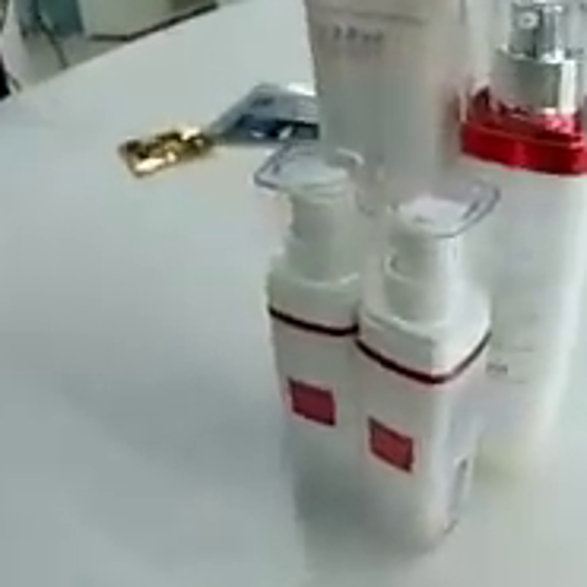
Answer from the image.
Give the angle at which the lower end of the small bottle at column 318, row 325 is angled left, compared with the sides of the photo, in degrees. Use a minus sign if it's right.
0
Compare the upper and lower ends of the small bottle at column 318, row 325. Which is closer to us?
The upper end.
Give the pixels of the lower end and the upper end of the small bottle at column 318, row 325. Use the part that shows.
column 316, row 506 and column 317, row 143
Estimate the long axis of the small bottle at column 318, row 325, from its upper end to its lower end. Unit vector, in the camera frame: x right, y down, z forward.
(0.02, 0.84, 0.55)
